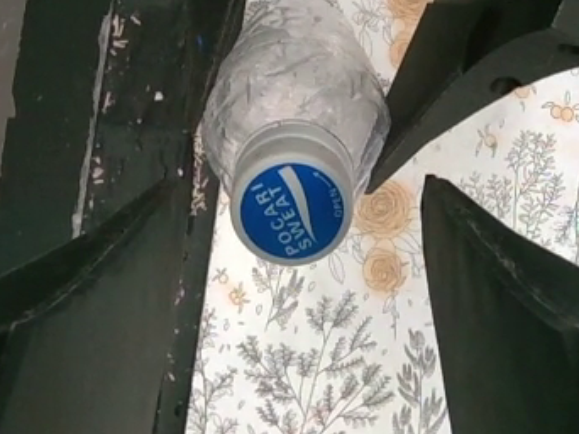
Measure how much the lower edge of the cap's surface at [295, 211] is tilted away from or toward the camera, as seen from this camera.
20 degrees away.
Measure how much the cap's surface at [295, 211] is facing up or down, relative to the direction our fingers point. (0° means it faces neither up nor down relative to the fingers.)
39 degrees up.
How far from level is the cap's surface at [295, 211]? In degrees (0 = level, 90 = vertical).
17 degrees.
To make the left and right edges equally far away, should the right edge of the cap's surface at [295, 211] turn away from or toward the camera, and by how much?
Turn it 1 degree away from the camera.
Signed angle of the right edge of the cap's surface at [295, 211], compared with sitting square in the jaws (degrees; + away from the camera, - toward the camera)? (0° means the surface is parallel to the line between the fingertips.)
1
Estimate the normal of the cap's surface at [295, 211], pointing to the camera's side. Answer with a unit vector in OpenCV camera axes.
x=-0.02, y=0.35, z=-0.94
